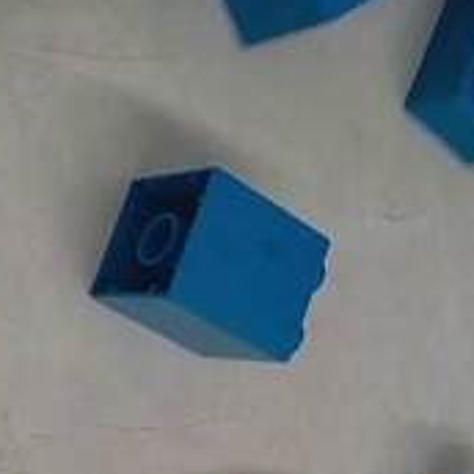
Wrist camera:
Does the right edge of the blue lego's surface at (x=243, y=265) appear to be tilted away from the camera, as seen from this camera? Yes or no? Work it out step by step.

Normal (right, down, forward): (0.62, -0.02, -0.78)
Result: yes

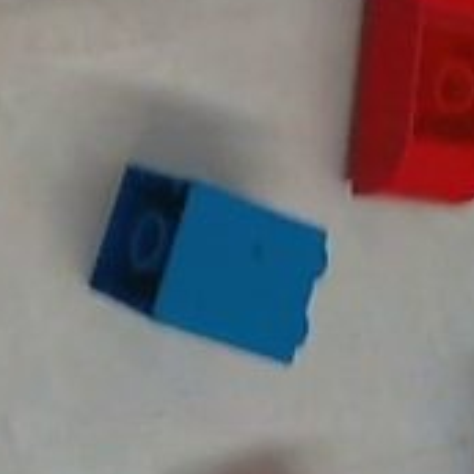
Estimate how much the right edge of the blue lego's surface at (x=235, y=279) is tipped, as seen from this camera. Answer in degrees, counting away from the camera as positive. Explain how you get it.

Normal (right, down, forward): (0.52, 0.19, -0.83)
Result: 32

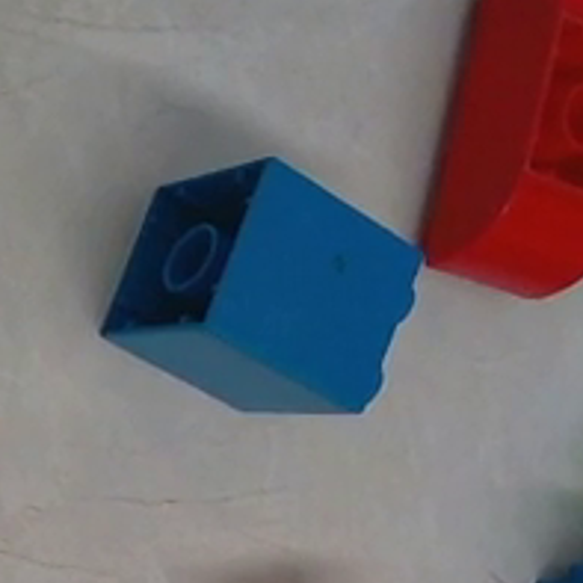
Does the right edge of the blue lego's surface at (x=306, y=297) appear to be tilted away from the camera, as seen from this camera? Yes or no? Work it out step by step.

Normal (right, down, forward): (0.64, -0.04, -0.77)
Result: yes

